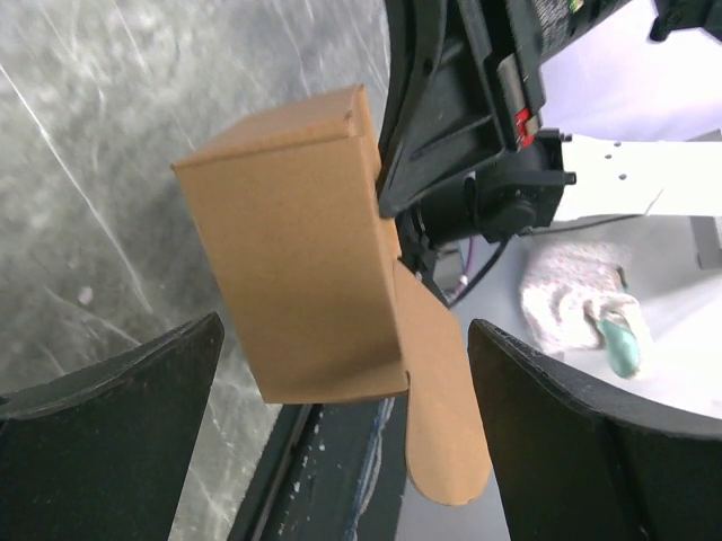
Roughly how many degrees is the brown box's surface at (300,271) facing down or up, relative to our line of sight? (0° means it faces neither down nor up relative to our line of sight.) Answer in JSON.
{"direction": "down", "degrees": 27}

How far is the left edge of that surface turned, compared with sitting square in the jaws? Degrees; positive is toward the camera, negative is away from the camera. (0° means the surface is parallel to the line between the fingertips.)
-6

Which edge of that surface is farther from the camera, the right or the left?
Left.

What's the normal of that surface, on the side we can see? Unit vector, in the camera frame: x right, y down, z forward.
[-0.11, 0.45, -0.89]

